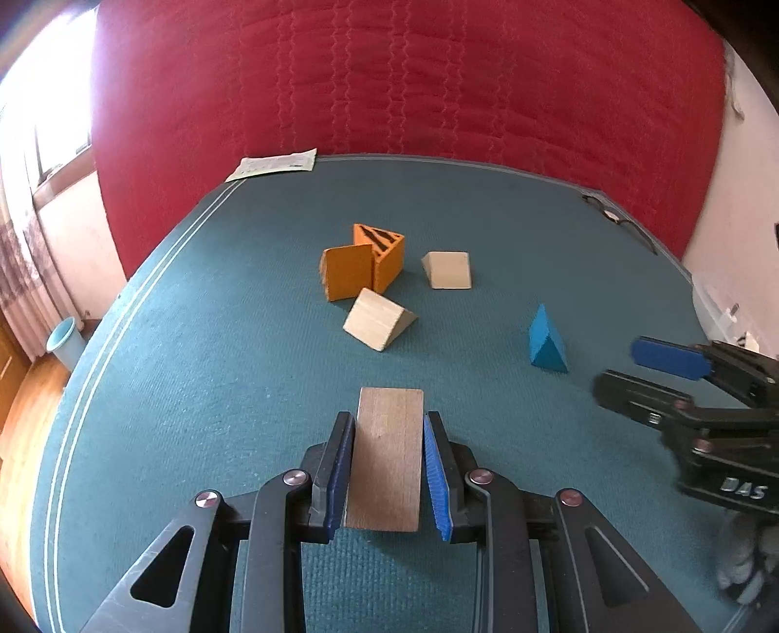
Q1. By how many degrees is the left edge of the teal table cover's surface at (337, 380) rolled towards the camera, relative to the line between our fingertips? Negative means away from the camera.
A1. 2

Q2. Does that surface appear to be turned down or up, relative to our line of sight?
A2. Up

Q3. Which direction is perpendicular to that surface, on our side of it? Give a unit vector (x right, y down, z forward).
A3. x=0.04, y=-0.72, z=-0.69

